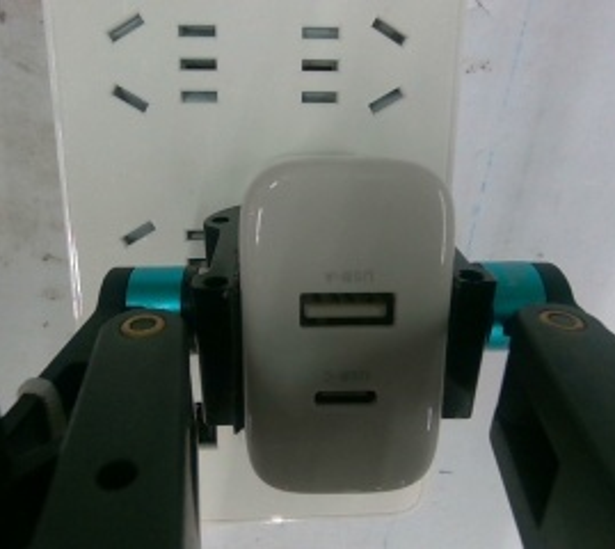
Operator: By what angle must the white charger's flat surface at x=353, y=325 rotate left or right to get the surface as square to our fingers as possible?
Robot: turn it 1 deg right
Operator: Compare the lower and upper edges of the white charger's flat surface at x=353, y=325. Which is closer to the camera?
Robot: upper
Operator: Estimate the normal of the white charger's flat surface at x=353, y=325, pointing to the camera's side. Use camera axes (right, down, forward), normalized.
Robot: [0.04, 0.22, -0.97]
